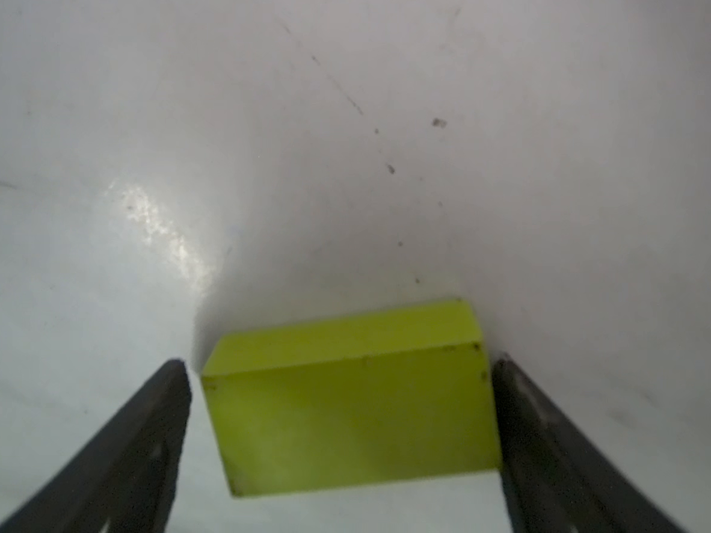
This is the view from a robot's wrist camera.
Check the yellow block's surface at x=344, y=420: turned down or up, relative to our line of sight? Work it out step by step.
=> Normal (right, down, forward): x=-0.05, y=0.41, z=-0.91
Result: Down.
